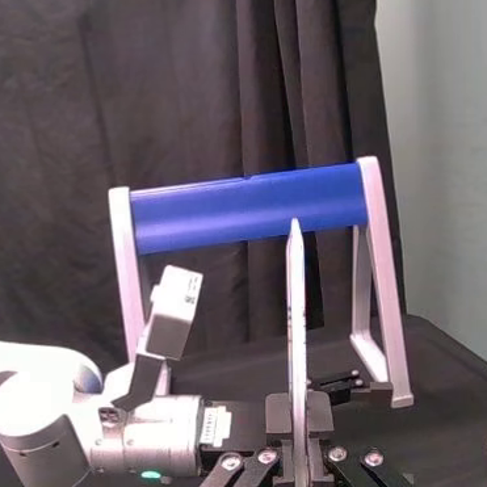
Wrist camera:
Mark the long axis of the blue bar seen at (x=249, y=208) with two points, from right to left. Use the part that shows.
(x=363, y=189) and (x=133, y=228)
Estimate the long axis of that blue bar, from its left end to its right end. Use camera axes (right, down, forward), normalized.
(0.98, -0.17, 0.07)
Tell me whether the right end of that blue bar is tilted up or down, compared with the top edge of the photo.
Up
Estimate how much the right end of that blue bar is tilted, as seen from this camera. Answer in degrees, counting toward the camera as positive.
-5
